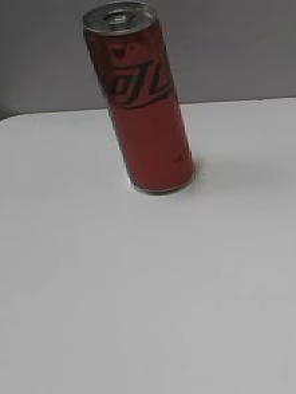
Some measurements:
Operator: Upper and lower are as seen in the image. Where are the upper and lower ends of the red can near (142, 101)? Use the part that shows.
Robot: (116, 2) and (166, 191)
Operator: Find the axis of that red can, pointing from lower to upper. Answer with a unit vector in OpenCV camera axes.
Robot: (-0.20, -0.80, -0.57)
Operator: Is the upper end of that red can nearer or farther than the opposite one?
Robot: nearer
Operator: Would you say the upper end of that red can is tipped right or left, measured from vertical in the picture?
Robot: left
